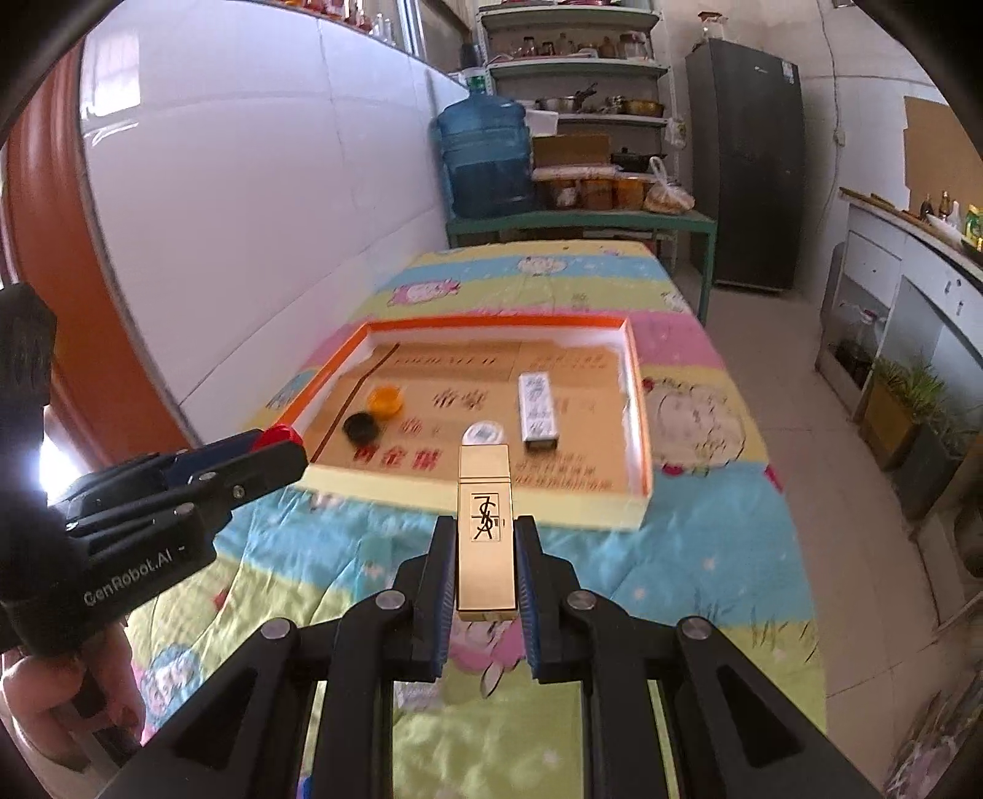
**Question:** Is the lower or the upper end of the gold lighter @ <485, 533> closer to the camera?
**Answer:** The lower end.

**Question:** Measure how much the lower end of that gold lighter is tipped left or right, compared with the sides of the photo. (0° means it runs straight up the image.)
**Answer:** 1° right.

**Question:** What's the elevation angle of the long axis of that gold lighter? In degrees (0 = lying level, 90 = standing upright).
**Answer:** 9°.

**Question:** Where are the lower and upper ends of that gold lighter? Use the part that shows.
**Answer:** <487, 620> and <483, 444>

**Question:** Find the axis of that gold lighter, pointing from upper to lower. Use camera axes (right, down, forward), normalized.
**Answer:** [0.03, 0.72, -0.70]

